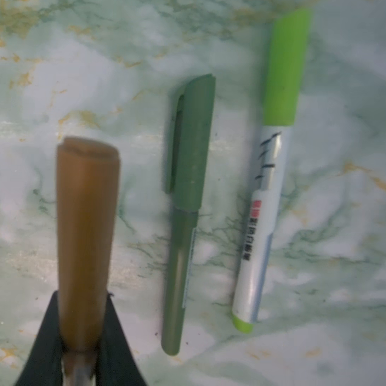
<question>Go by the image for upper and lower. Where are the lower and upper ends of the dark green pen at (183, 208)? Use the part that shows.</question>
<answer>(170, 355) and (195, 74)</answer>
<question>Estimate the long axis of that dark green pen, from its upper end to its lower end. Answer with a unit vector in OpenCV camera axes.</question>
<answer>[-0.11, 0.96, 0.27]</answer>
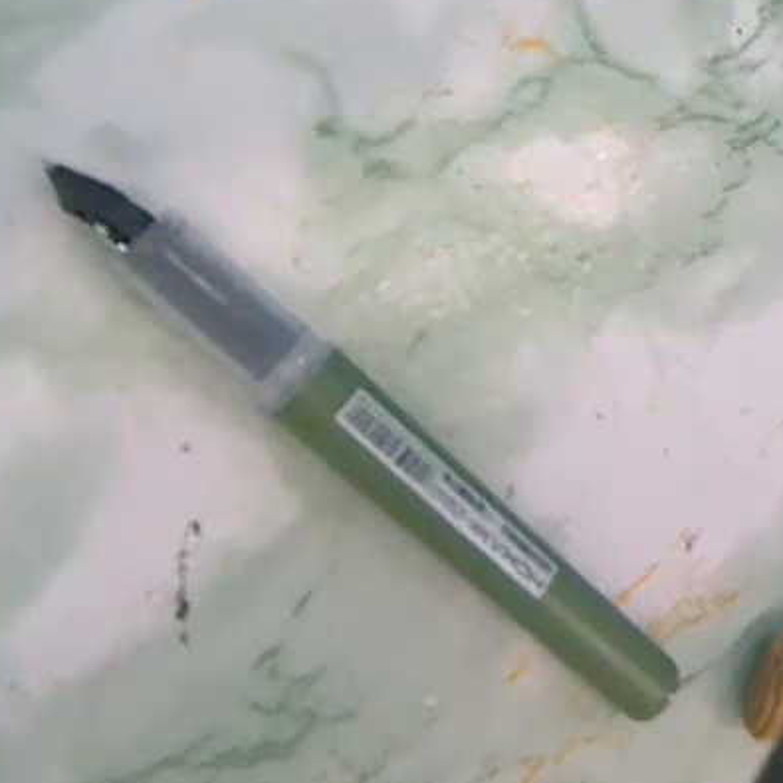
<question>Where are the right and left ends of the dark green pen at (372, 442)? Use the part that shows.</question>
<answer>(665, 702) and (56, 160)</answer>
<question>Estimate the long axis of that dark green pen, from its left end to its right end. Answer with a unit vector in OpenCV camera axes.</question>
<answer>[0.72, 0.67, 0.17]</answer>
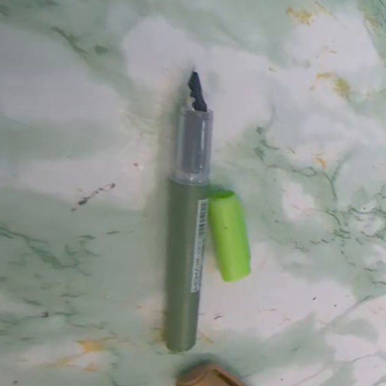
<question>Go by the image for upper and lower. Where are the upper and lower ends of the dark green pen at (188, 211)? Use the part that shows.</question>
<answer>(197, 72) and (179, 352)</answer>
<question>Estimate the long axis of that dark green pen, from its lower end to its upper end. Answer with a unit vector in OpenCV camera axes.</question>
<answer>[0.07, -0.96, -0.27]</answer>
